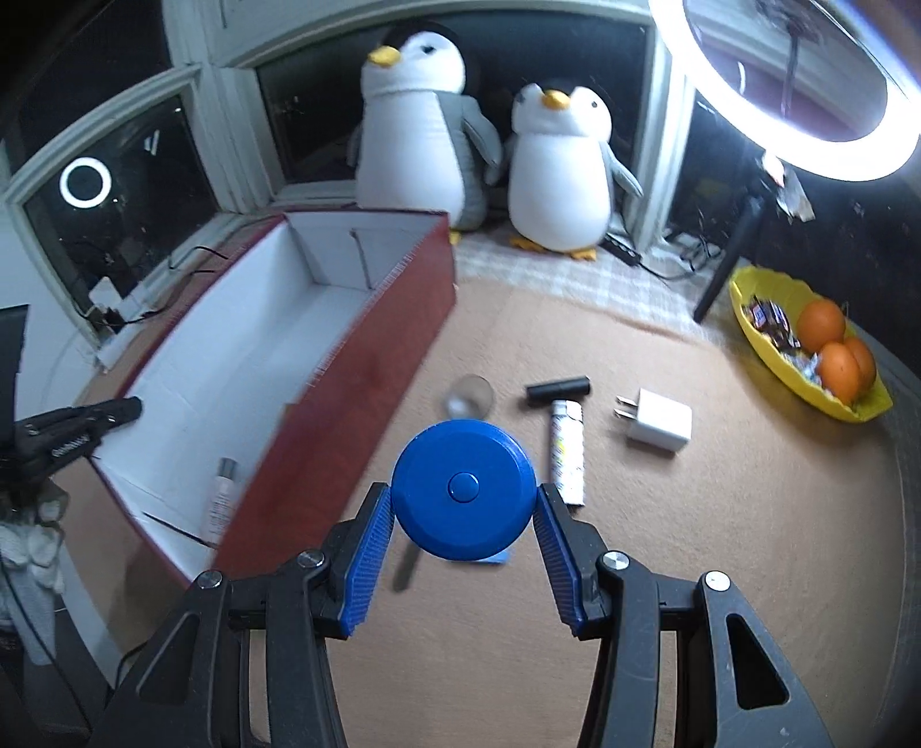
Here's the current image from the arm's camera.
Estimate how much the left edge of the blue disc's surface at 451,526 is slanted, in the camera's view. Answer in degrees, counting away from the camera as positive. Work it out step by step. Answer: Normal (right, down, forward): x=-0.07, y=-0.39, z=-0.92
Result: 6
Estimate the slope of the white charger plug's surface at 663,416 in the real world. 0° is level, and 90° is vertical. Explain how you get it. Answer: Normal (right, down, forward): x=-0.04, y=-0.61, z=-0.79
Up: x=-0.05, y=-0.61, z=-0.79
Result: 1 degree
